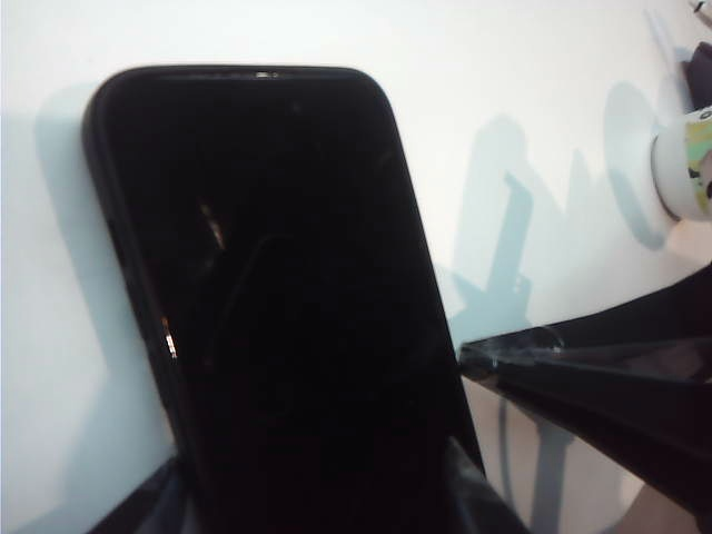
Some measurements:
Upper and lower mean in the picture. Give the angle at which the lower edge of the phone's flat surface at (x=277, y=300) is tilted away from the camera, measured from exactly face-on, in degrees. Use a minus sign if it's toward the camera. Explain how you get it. Normal (right, down, forward): [0.63, -0.13, -0.77]
Result: -5
